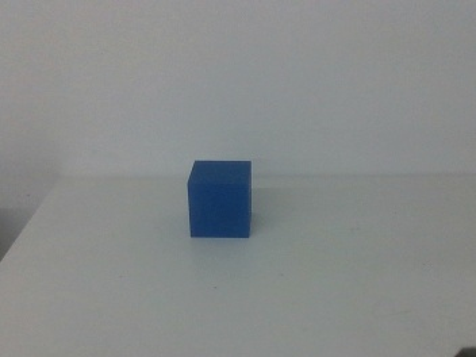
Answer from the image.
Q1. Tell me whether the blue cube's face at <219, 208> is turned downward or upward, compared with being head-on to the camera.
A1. Down

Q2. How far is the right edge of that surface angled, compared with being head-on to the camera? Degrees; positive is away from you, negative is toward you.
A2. -7

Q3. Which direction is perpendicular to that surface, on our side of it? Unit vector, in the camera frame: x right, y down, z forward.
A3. [-0.08, 0.49, -0.87]

